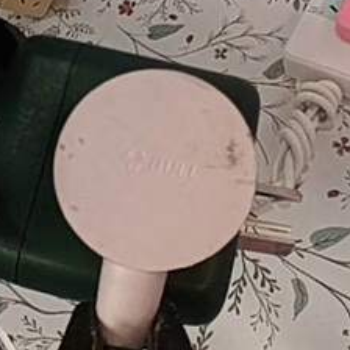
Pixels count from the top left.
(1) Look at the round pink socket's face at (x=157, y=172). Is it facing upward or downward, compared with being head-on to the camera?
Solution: up
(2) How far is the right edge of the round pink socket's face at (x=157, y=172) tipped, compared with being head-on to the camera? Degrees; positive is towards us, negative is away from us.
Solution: -2
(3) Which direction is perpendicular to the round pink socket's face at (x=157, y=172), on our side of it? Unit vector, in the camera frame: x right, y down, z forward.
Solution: [0.07, -0.14, -0.99]
